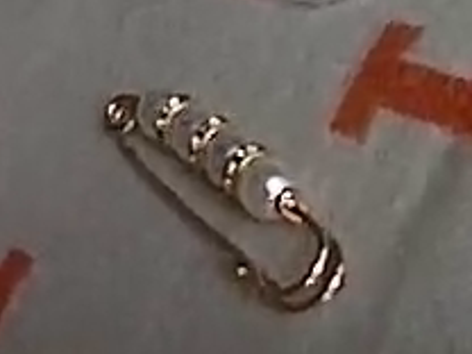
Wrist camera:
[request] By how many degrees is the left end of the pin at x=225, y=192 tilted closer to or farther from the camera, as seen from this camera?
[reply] farther by 45 degrees
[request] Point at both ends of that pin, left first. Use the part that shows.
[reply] x=118, y=89 and x=335, y=293
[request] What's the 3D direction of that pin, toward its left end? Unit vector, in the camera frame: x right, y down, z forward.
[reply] (-0.53, -0.48, 0.70)
